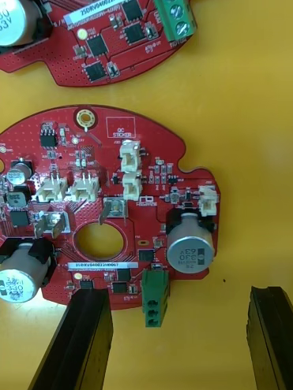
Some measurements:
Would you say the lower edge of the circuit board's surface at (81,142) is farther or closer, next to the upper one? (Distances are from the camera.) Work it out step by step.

Normal (right, down, forward): x=-0.02, y=0.47, z=-0.88
Result: Farther

